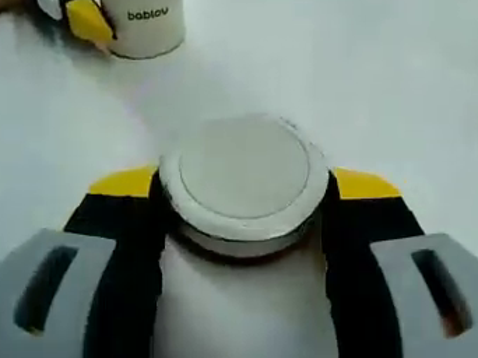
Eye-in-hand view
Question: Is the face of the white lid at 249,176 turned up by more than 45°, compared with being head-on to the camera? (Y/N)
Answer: N

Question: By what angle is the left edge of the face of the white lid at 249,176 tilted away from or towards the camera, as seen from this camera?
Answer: towards by 3°

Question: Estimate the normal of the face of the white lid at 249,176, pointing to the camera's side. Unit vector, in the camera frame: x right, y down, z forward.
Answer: x=0.02, y=-0.52, z=-0.85

